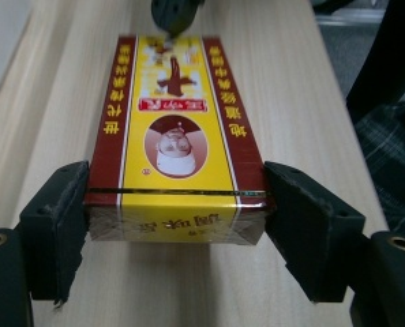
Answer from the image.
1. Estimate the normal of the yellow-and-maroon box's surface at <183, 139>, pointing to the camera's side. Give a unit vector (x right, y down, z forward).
x=0.13, y=-0.66, z=-0.74
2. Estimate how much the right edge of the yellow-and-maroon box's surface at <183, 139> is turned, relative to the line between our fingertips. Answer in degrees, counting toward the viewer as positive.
0
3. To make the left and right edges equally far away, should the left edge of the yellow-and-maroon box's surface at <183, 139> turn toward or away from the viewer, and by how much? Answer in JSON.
{"turn": "away", "degrees": 7}
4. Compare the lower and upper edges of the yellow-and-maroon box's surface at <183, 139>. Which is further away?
The upper edge.
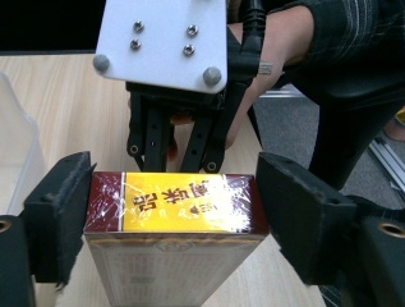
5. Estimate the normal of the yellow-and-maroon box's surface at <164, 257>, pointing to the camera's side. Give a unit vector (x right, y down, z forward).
x=0.15, y=0.75, z=-0.65
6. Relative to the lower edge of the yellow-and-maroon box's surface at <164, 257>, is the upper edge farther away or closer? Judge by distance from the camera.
Closer.
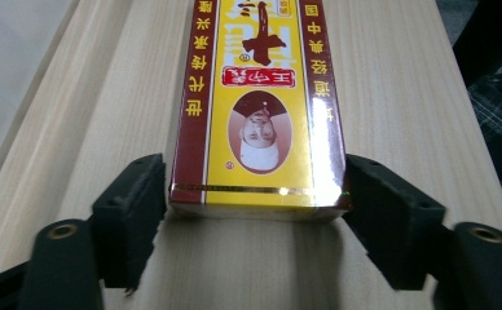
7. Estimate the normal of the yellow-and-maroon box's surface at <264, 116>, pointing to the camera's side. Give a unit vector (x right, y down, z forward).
x=0.08, y=-0.40, z=-0.92
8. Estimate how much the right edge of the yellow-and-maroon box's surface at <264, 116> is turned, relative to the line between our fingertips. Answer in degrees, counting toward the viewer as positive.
0
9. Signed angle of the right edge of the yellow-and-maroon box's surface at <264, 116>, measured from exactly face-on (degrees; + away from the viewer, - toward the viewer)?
8
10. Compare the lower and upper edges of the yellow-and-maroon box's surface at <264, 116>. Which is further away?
The upper edge.
